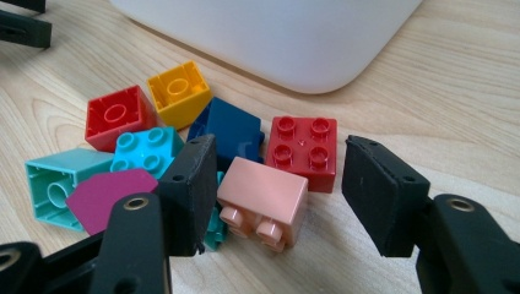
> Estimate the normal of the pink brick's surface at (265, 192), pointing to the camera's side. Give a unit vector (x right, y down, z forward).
[-0.14, -0.55, -0.82]
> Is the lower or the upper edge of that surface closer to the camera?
lower
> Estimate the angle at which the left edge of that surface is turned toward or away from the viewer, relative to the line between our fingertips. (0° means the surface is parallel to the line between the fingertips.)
9 deg away
